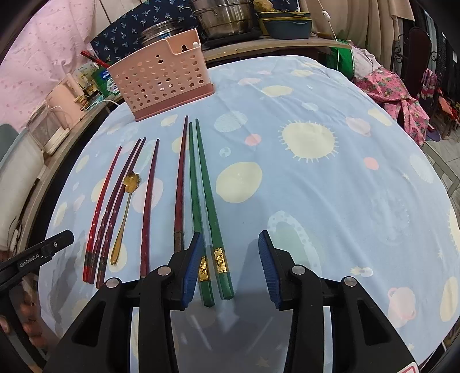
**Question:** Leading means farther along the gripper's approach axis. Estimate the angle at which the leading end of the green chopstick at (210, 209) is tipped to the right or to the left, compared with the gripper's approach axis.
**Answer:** 15 degrees left

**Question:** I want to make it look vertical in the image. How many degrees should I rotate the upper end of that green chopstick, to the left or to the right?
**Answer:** turn it 10 degrees right

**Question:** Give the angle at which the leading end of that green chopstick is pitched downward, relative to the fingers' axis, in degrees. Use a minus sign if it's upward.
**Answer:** -37

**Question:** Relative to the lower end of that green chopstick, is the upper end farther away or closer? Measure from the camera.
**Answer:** farther away

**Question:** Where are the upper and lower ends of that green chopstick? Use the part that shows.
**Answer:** (196, 118) and (229, 299)

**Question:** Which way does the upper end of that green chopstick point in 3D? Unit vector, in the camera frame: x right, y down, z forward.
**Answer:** [-0.21, -0.75, 0.63]

